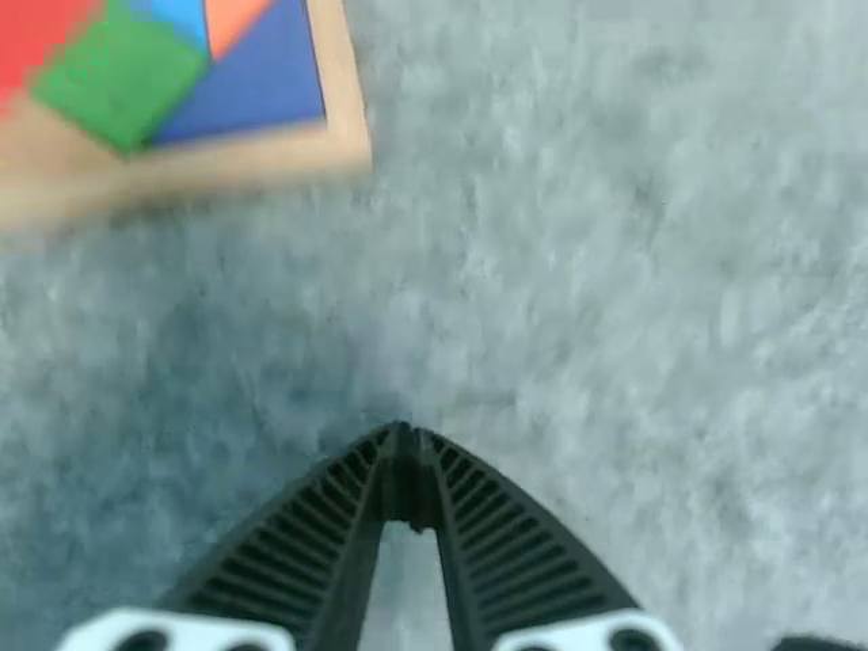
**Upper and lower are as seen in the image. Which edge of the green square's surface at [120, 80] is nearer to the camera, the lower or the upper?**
the lower edge

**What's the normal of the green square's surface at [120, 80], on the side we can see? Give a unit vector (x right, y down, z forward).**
[-0.02, -0.25, -0.97]

